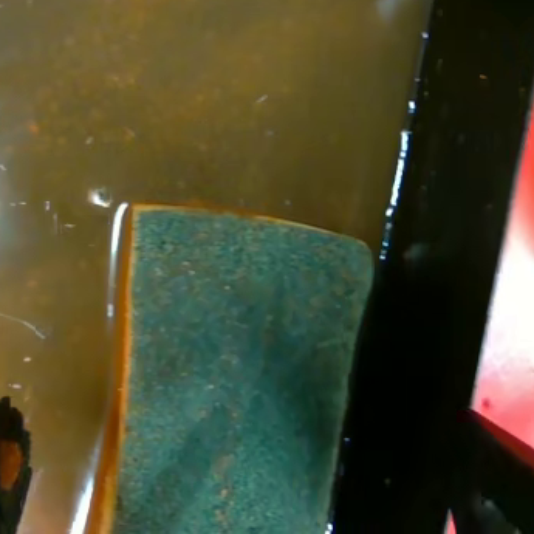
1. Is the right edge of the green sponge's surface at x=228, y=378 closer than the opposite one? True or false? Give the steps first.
Normal (right, down, forward): (0.26, 0.09, -0.96)
Result: False
